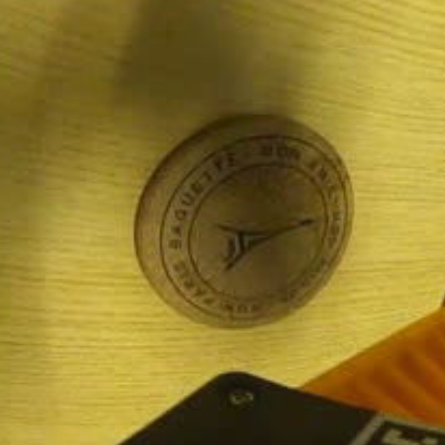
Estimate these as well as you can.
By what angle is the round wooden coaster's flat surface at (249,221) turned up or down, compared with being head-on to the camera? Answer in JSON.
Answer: {"direction": "down", "degrees": 24}
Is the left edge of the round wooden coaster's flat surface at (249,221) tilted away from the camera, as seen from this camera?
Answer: no
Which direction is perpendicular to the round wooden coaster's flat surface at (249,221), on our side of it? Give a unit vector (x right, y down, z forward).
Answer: (0.50, 0.35, -0.79)
